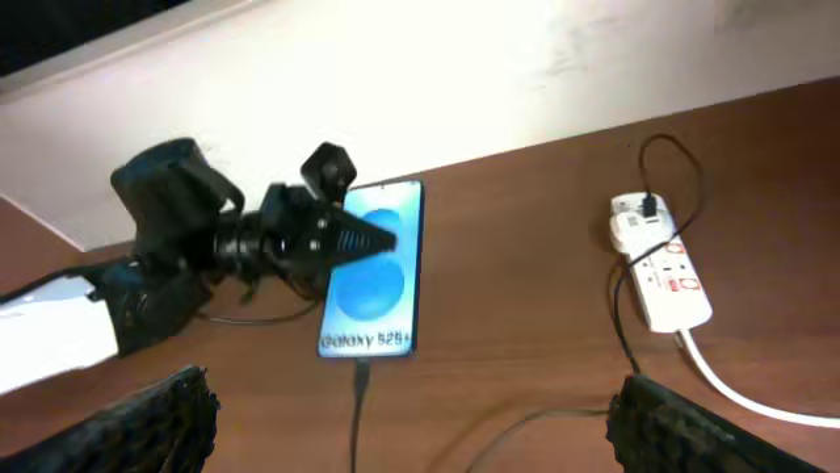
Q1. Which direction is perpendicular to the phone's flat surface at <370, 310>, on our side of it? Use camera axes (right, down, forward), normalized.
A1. x=-0.25, y=-0.52, z=-0.81

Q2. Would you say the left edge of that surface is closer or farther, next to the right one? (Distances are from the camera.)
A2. farther

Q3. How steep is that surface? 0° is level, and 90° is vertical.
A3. 10 degrees

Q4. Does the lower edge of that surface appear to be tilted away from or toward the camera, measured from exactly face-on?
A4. toward the camera

